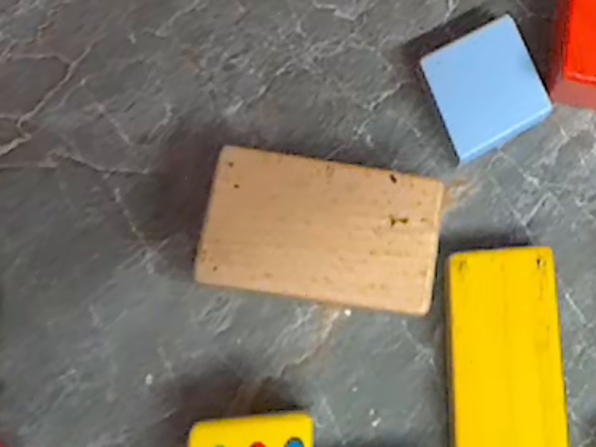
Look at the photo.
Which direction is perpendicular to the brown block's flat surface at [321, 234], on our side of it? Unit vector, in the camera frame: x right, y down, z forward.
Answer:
x=-0.02, y=-0.09, z=-1.00
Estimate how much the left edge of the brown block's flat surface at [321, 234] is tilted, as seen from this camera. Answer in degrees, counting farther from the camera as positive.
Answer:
0
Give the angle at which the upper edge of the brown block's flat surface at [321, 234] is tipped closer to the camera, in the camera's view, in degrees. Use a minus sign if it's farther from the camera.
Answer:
-4
